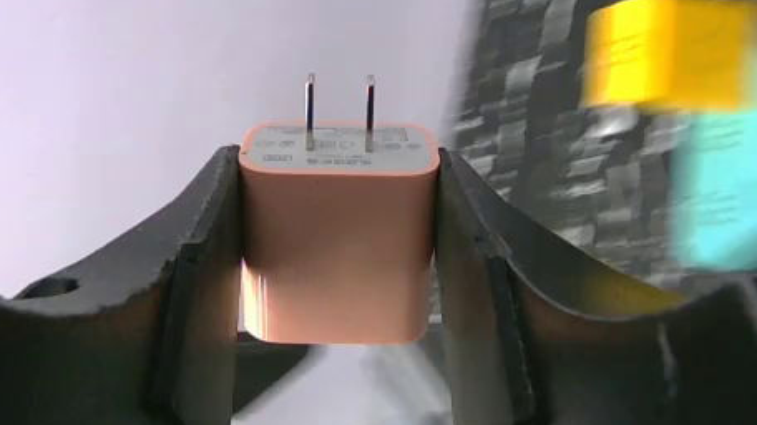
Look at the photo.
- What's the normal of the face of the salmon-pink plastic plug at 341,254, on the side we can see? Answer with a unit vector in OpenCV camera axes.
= [0.05, 0.50, -0.86]
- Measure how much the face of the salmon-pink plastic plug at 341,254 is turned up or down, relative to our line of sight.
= 34° down
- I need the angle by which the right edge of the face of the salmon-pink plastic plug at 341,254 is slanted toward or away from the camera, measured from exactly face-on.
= 0°
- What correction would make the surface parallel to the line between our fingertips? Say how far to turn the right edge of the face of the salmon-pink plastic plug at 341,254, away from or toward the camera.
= Turn it 1° toward the camera
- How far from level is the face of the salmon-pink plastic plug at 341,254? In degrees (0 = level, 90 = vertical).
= 75°
